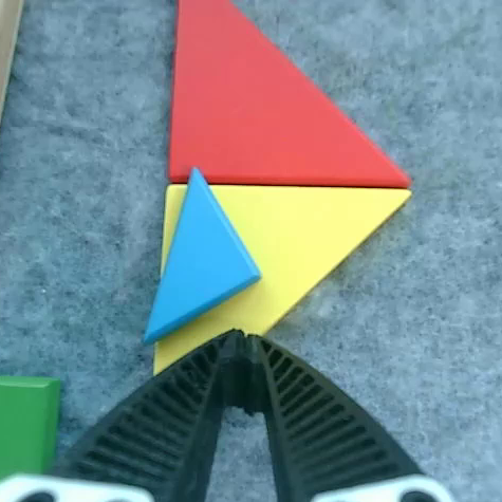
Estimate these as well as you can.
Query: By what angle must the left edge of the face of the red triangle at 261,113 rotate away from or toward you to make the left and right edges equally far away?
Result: Turn it toward me by 5 degrees.
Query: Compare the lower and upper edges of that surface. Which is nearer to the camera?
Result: Lower.
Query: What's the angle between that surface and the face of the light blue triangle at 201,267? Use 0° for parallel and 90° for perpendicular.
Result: 4 degrees.
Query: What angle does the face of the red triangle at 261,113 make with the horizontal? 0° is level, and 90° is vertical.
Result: 3 degrees.
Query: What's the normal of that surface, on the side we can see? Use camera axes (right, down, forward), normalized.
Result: [-0.11, -0.18, -0.98]
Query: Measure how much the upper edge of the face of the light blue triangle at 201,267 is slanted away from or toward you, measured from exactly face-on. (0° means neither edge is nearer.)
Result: Away by 9 degrees.
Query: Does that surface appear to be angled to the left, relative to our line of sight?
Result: Yes.
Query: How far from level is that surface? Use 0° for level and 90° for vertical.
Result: 5 degrees.
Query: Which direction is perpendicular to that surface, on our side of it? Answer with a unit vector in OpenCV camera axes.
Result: [-0.17, -0.19, -0.97]
